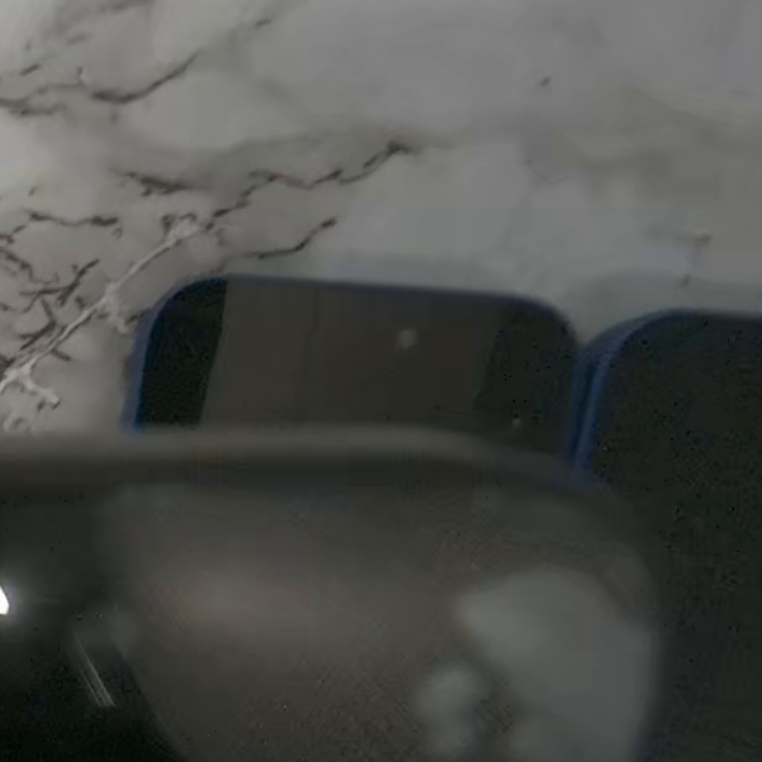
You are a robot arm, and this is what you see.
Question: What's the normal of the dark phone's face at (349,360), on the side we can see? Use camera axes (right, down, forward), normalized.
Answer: (0.42, -0.14, -0.90)

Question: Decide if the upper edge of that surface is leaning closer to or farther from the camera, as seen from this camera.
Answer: farther

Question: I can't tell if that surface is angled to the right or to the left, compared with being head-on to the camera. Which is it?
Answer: right

